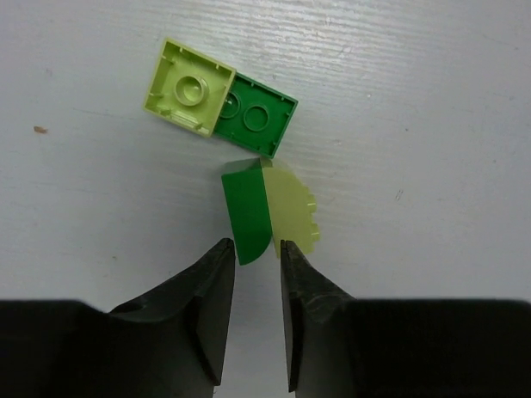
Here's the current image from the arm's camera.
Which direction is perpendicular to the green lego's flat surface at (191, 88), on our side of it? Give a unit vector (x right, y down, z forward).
[0.11, 0.37, -0.92]

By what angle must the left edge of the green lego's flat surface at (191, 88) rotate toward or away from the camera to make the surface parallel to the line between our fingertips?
turn it 8 degrees away from the camera

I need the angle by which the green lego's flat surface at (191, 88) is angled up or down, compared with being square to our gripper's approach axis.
27 degrees up

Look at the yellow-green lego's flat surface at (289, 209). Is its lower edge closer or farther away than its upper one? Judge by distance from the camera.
farther away

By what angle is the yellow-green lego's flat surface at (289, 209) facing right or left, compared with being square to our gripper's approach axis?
9 degrees right

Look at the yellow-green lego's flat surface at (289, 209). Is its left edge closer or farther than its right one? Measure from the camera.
closer

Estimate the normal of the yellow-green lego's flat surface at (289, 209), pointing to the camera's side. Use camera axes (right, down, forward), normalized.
[0.11, 0.25, -0.96]

